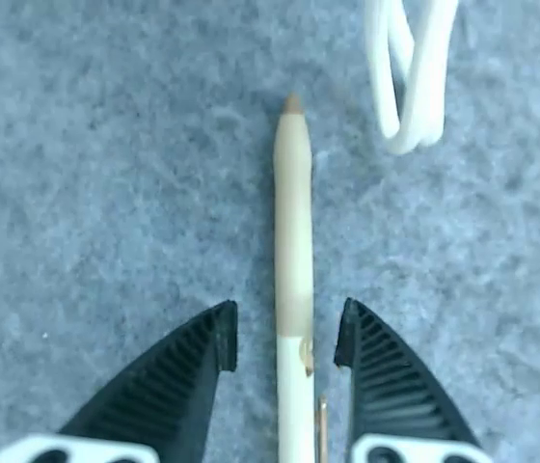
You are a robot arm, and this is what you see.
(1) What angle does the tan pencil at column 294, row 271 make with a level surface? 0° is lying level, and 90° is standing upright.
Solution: 1°
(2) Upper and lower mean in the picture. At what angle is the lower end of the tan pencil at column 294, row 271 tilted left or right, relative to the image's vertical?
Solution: 0°
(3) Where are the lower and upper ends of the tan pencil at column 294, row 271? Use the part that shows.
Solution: column 295, row 462 and column 292, row 94
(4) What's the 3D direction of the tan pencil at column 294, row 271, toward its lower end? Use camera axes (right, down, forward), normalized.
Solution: [0.01, 1.00, -0.01]
